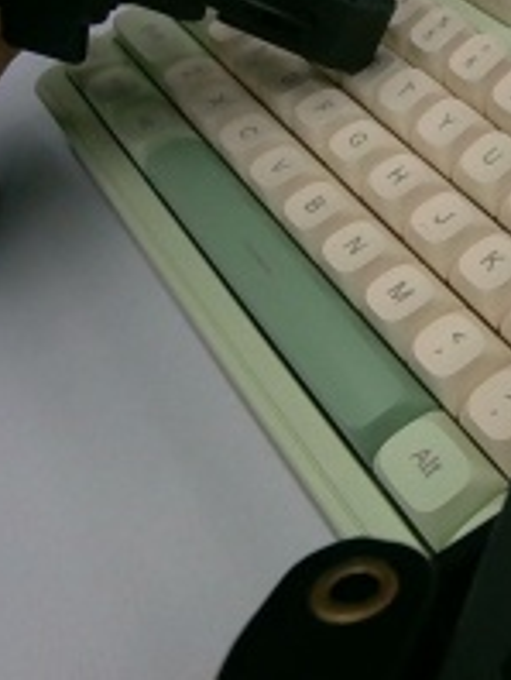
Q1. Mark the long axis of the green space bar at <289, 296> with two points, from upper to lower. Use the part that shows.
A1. <167, 141> and <400, 438>

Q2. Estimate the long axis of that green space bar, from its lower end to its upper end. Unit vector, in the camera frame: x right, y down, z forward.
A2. [-0.41, -0.62, 0.67]

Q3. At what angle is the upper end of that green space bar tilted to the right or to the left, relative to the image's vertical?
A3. 38° left

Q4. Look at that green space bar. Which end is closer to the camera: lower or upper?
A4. lower

